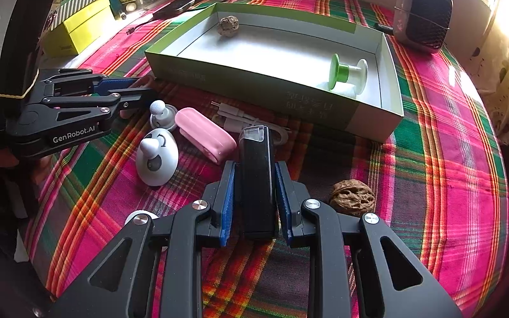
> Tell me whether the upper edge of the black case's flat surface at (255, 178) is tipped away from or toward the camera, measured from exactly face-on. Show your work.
Normal (right, down, forward): [-0.07, -0.35, -0.93]
Result: Away
